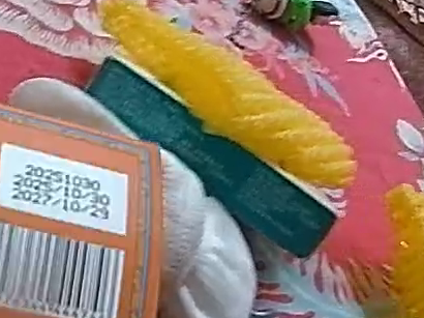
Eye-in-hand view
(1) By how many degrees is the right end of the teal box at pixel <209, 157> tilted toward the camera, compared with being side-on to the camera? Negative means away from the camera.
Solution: -17
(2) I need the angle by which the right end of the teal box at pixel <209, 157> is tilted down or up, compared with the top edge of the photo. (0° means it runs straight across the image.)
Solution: Down by 38°
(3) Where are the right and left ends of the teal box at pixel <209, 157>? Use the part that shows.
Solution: <319, 246> and <97, 72>
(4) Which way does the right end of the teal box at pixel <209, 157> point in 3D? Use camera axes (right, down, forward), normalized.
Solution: [0.76, 0.58, 0.28]
